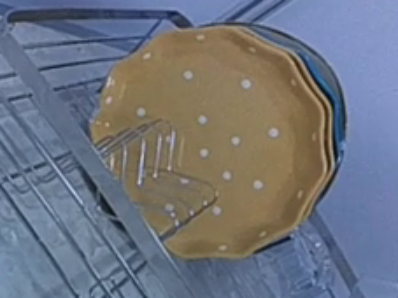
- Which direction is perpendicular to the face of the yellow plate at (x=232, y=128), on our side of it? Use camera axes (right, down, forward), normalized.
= (-0.13, 0.04, -0.99)
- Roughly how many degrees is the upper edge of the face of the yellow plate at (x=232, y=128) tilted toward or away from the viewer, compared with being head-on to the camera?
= 0°
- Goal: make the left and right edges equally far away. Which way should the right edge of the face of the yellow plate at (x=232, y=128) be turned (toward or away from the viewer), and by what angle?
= turn it 4° away from the viewer
